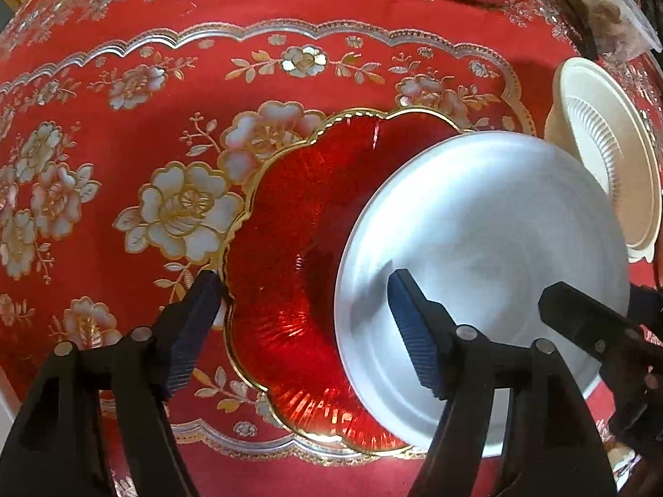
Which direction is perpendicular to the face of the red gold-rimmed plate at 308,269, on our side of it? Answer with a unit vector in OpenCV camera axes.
(0.06, -0.07, -1.00)
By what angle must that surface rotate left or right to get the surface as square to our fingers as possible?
Turn it 3 deg right
